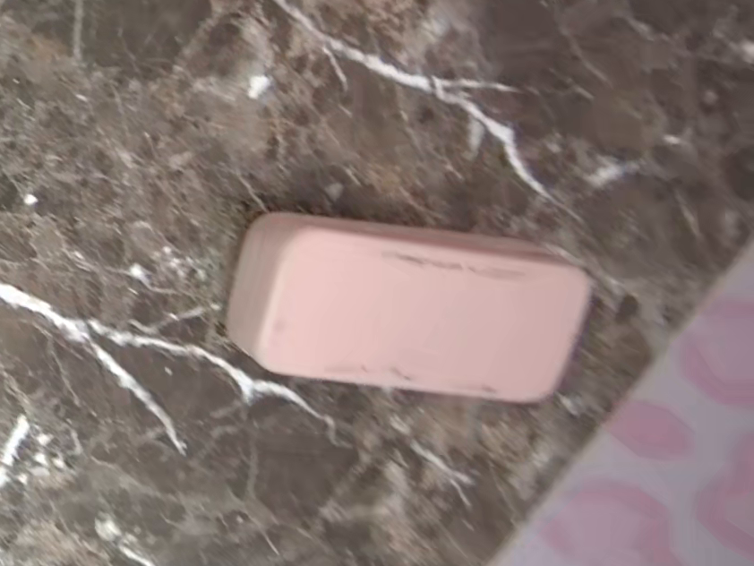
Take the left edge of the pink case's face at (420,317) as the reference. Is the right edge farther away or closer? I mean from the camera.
farther away
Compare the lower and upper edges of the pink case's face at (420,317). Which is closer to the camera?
the upper edge
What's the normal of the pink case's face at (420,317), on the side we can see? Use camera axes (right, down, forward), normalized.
x=0.66, y=0.38, z=-0.65
